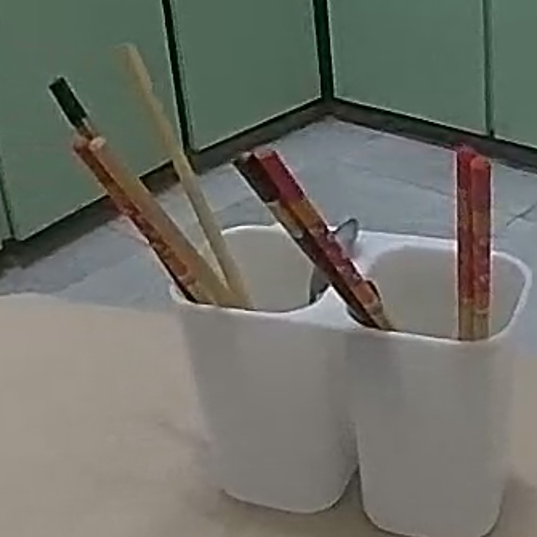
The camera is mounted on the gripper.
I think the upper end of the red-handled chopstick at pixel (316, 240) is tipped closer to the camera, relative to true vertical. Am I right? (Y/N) Y
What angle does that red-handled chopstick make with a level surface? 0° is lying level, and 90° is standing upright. 60°
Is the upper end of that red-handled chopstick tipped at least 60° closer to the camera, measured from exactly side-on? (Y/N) N
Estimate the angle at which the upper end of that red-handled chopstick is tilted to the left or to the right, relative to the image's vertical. 37° to the left
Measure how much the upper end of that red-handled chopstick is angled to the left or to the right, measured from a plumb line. 24° to the left
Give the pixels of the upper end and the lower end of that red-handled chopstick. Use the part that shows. (248, 149) and (384, 331)
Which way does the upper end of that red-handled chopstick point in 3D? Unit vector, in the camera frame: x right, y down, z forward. x=-0.48, y=-0.58, z=-0.66
